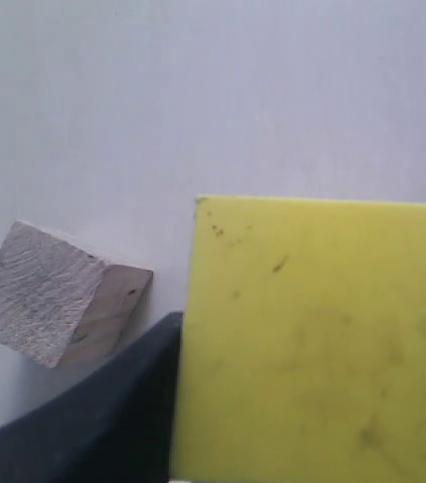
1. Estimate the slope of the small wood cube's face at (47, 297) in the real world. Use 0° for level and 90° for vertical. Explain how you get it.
Normal (right, down, forward): (-0.24, -0.13, -0.96)
Up: (-0.25, -0.15, -0.96)
Result: 1 deg
